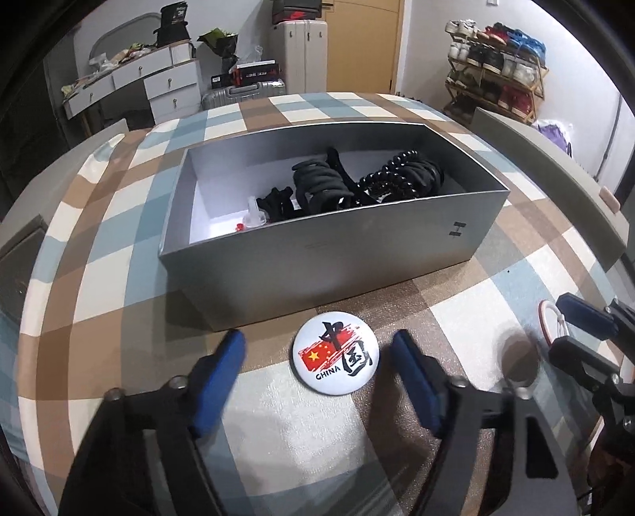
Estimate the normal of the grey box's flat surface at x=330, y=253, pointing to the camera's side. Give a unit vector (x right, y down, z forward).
[0.30, 0.73, -0.61]
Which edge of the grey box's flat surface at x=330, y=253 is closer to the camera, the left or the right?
the left edge
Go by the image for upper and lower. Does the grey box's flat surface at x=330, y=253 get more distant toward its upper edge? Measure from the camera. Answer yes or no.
no
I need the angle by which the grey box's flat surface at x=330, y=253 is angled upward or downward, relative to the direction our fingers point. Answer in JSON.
{"direction": "down", "degrees": 37}
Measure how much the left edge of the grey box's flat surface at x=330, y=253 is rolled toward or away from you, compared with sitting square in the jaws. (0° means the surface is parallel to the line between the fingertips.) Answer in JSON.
{"direction": "toward", "degrees": 18}
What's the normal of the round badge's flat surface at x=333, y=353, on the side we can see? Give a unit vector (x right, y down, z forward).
[0.04, -0.55, -0.83]
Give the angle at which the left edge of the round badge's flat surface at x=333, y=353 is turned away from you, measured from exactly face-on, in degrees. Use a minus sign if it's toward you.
-6
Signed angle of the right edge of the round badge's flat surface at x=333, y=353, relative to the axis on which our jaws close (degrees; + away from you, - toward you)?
2
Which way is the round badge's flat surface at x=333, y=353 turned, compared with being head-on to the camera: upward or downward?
up
